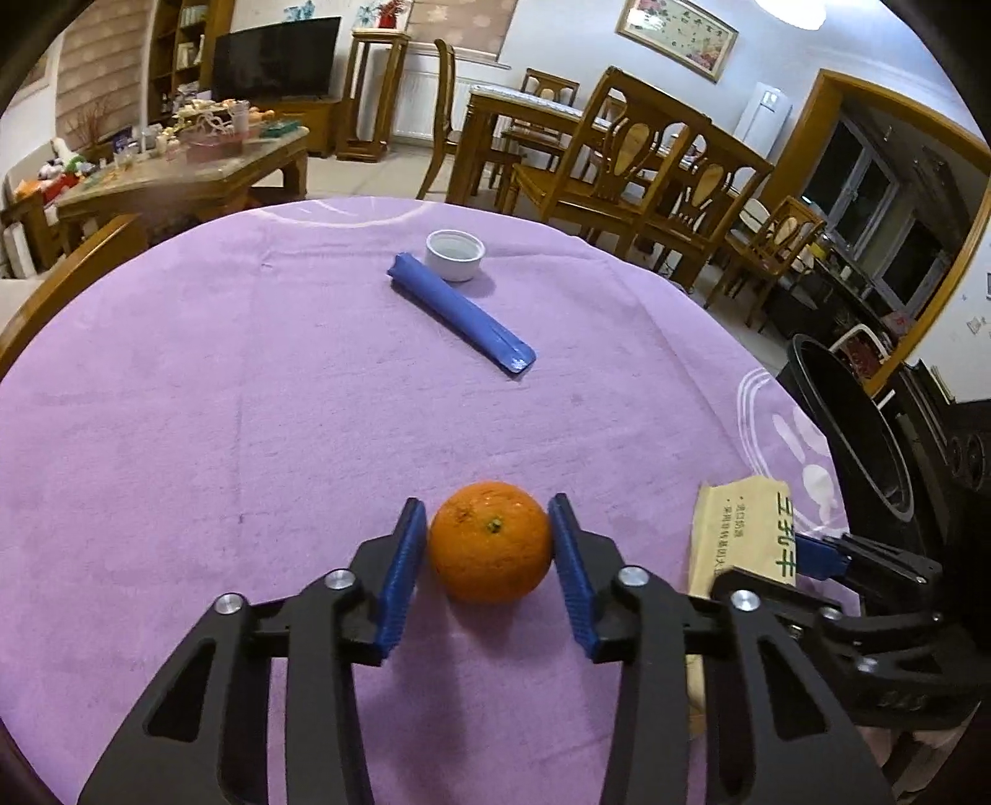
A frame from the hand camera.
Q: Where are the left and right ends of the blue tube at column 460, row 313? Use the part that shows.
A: column 393, row 260 and column 527, row 368
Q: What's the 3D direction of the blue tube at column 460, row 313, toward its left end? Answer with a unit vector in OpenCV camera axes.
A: (-0.73, -0.65, 0.20)
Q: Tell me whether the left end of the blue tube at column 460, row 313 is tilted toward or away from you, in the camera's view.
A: Away.
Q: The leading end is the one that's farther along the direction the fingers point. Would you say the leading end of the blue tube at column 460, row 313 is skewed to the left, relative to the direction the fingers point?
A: Yes.
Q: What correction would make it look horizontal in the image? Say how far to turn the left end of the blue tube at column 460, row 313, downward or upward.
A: Turn it 39° down.
